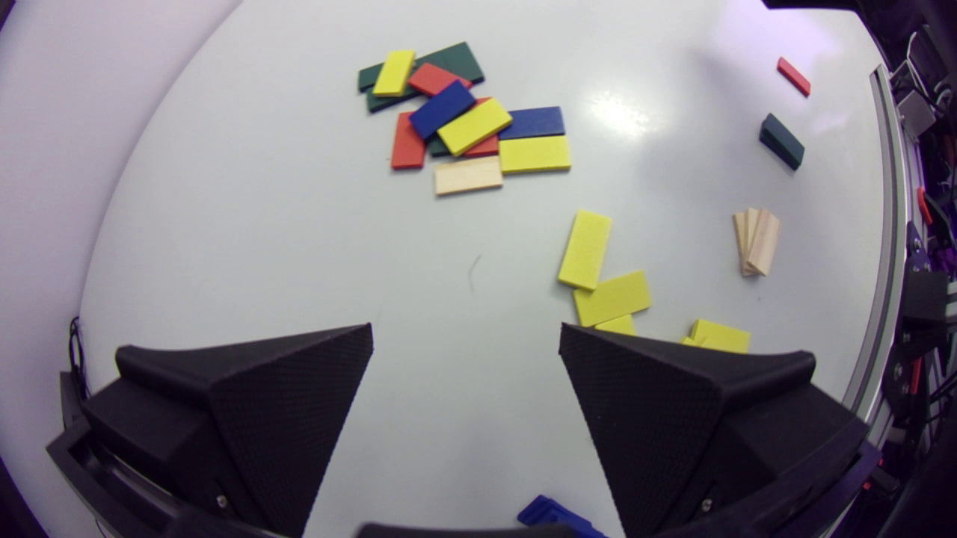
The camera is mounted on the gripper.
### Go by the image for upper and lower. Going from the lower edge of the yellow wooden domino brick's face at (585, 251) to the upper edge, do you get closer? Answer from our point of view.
no

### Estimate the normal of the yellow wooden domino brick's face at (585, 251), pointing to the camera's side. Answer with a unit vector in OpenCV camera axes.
(-0.12, -0.22, -0.97)

